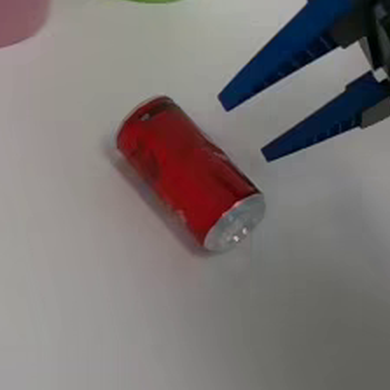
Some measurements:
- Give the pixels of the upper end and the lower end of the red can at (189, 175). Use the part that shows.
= (129, 115) and (248, 234)
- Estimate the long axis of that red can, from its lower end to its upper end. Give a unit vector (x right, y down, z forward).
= [-0.65, -0.65, 0.40]
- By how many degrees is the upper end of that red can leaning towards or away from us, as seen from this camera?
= away by 25°
